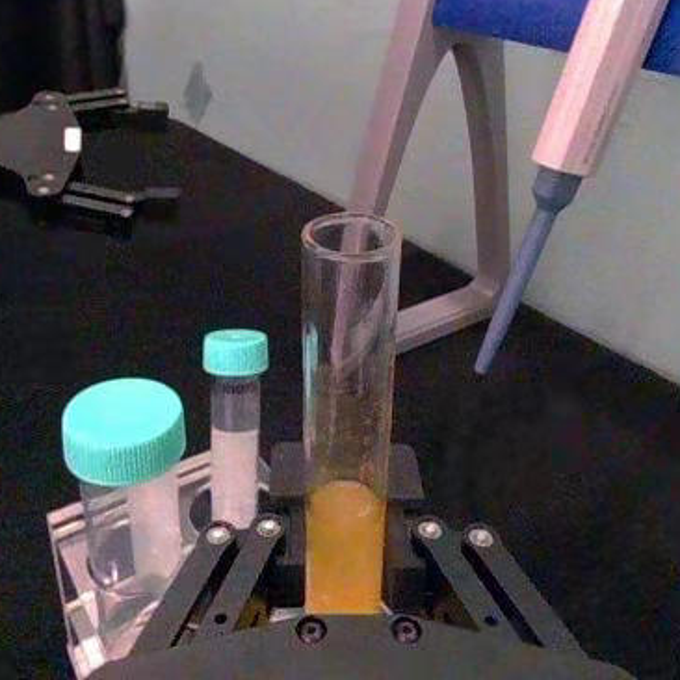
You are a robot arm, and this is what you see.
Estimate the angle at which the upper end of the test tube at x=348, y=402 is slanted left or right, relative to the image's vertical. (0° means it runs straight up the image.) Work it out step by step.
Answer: Ends: upper x=349, y=212; lower x=346, y=613
Result: 0°.
